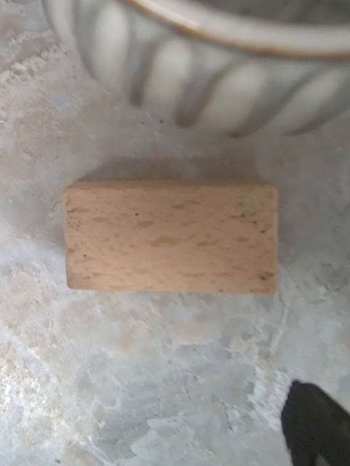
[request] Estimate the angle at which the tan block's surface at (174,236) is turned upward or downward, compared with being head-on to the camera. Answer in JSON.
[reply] {"direction": "down", "degrees": 14}
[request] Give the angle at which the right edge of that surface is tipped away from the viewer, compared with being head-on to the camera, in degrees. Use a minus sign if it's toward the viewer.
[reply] 2
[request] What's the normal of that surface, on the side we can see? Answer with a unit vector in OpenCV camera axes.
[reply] x=0.04, y=0.23, z=-0.97
